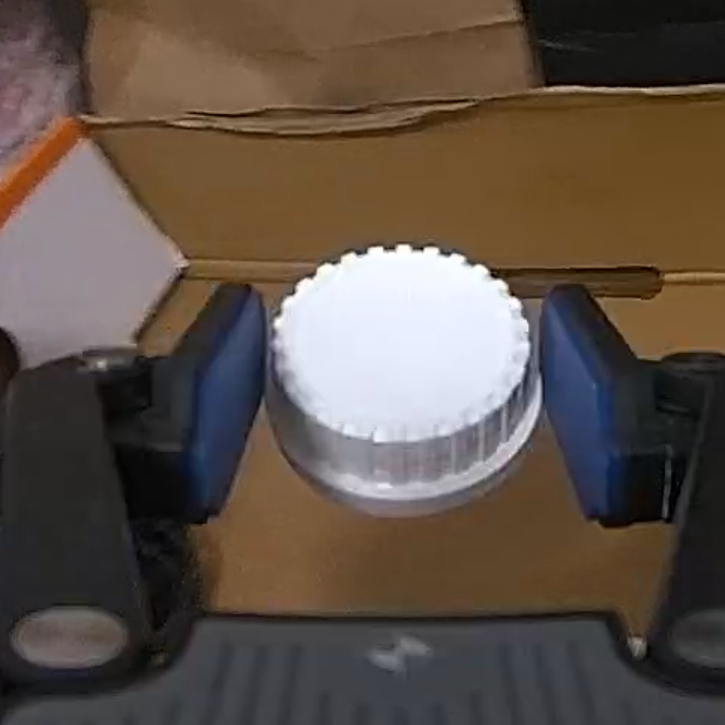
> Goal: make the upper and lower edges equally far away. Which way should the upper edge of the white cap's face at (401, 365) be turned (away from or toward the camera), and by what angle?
Turn it 35 degrees toward the camera.
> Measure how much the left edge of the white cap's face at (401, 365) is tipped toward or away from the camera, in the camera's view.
3 degrees away from the camera.
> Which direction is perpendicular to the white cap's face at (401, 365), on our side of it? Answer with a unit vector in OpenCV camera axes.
x=-0.07, y=-0.57, z=-0.82
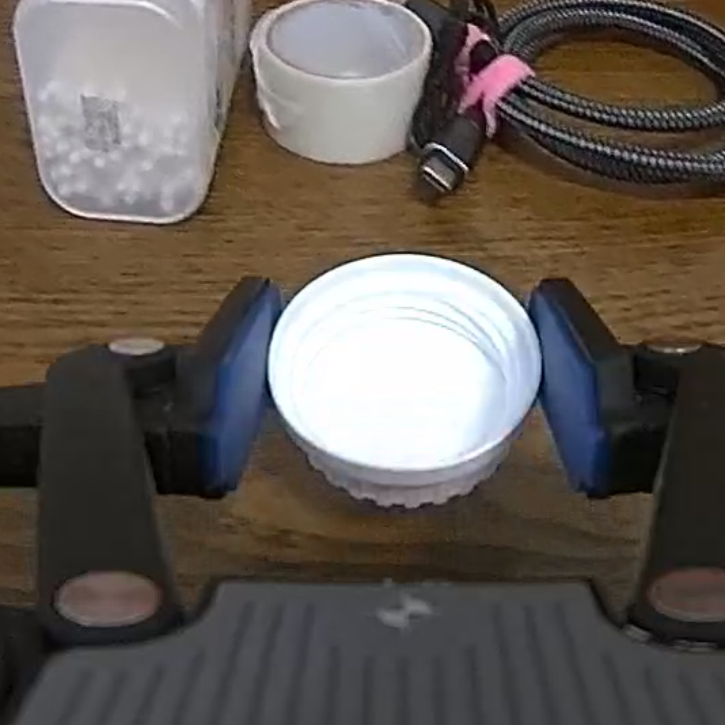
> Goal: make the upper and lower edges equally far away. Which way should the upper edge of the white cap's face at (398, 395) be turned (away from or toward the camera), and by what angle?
Turn it 28 degrees toward the camera.
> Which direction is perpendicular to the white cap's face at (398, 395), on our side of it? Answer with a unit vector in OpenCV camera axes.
x=0.04, y=-0.49, z=-0.87
